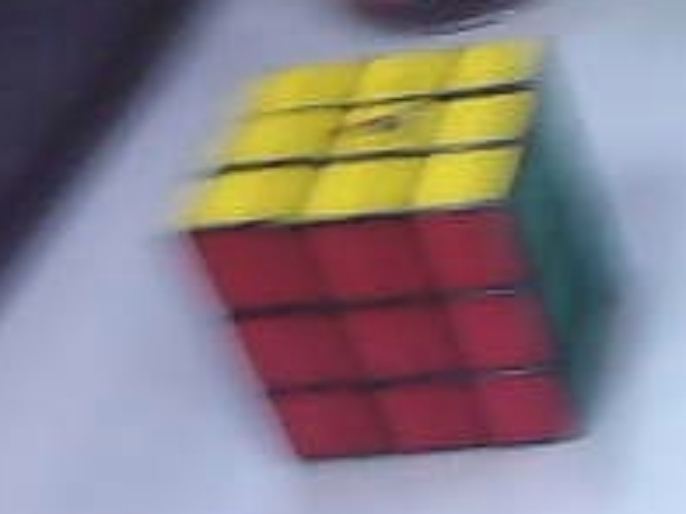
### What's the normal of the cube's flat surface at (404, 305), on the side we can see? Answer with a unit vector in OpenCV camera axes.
(-0.24, 0.61, -0.76)

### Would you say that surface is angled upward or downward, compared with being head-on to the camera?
Down

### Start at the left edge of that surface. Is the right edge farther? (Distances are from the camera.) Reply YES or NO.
NO

